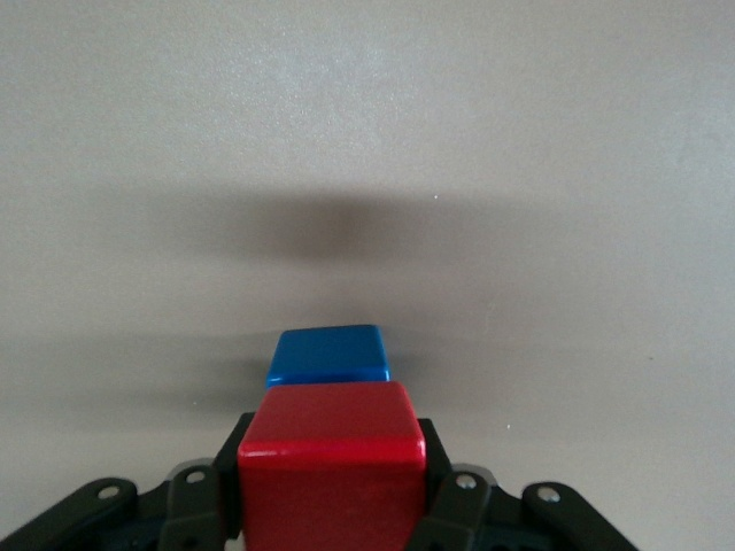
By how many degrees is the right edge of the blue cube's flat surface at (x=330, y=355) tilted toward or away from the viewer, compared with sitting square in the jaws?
1° toward the viewer
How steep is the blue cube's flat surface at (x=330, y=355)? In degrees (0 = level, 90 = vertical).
89°
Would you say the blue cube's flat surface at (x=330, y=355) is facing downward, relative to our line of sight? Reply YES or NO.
NO
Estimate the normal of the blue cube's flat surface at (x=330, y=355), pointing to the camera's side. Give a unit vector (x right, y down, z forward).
[-0.02, -0.96, -0.27]
